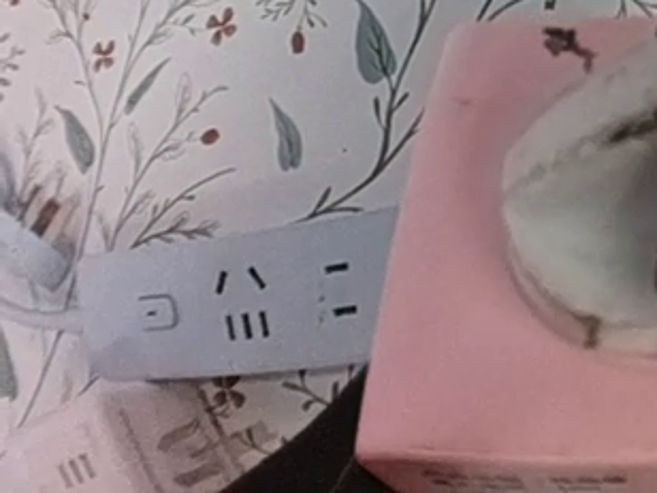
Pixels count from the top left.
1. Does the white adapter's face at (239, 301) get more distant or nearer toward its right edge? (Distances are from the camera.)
nearer
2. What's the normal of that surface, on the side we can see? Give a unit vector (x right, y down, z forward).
[-0.44, -0.02, -0.90]
